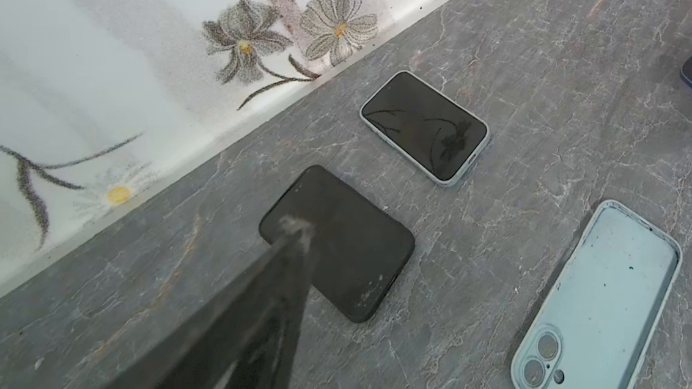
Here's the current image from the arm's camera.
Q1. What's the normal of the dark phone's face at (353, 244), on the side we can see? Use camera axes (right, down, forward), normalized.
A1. x=-0.41, y=-0.43, z=-0.80

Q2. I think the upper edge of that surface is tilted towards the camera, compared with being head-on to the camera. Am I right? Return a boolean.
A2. false

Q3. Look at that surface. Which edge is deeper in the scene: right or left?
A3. left

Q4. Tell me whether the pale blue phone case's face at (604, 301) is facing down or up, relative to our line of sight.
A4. up

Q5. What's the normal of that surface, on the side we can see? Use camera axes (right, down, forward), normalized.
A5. x=-0.42, y=-0.44, z=-0.79

